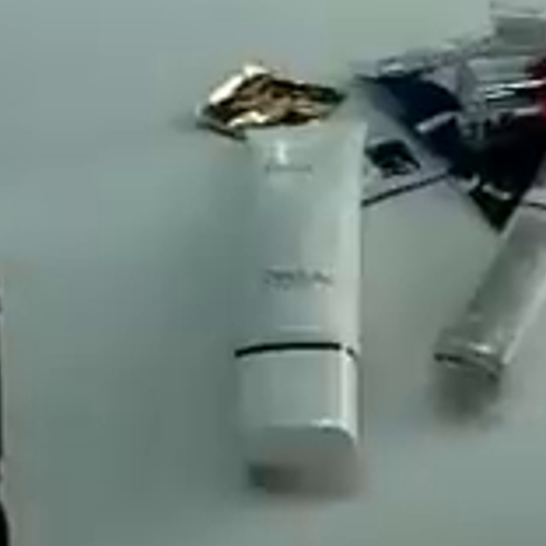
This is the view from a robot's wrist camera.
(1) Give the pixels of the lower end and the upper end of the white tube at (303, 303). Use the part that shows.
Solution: (297, 484) and (315, 120)
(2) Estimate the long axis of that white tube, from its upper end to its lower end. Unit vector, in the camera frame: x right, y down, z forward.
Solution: (-0.09, 0.70, -0.71)
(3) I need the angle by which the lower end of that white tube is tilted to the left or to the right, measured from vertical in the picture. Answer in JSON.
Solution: {"direction": "left", "degrees": 3}
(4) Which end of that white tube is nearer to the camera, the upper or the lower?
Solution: Lower
